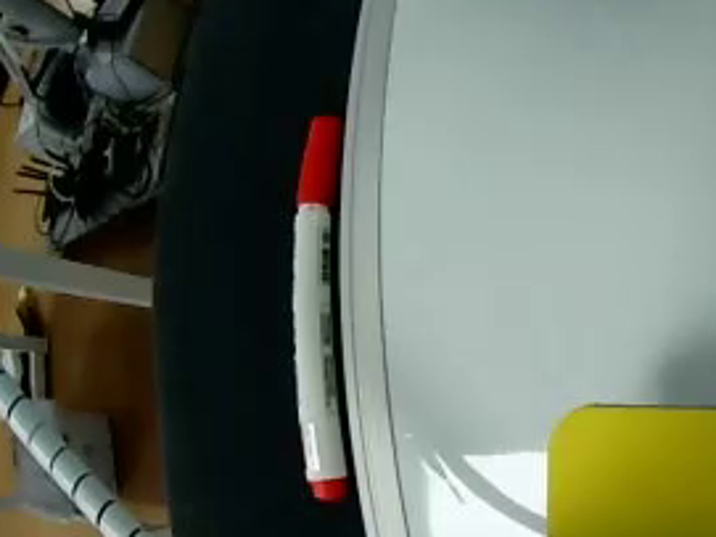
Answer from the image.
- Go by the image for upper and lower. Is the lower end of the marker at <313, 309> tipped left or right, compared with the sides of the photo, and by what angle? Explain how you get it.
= Ends: lower <330, 501>; upper <323, 117>
Result: right by 1 deg
